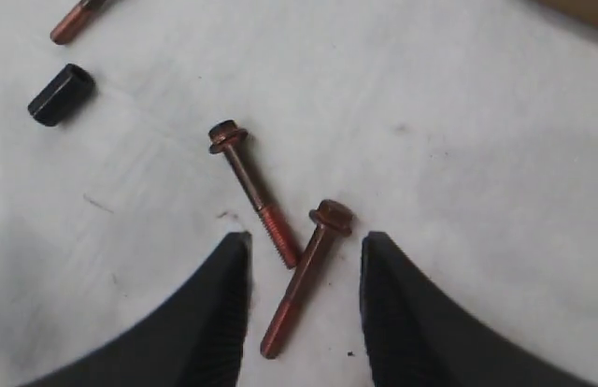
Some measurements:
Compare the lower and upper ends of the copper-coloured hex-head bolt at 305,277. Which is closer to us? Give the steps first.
Ends: lower 266,358; upper 340,204
Axis, upper to lower (right, down, forward): [-0.41, 0.88, 0.24]
Result: The upper end
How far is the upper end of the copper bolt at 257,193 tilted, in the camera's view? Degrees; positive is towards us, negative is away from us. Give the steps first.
Ends: upper 217,124; lower 298,264
Axis, lower to upper (right, down, forward): [-0.51, -0.86, 0.06]
Result: -6
